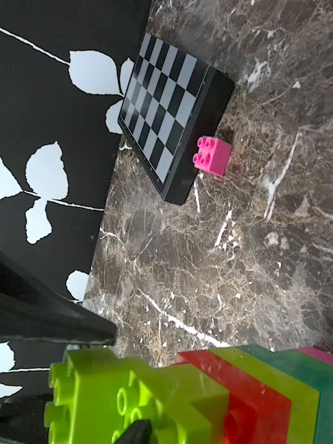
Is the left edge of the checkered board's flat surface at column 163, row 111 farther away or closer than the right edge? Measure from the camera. Farther away
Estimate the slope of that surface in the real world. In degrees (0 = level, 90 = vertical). 0 degrees
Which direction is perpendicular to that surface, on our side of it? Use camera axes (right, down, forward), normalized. (-0.88, -0.19, -0.43)
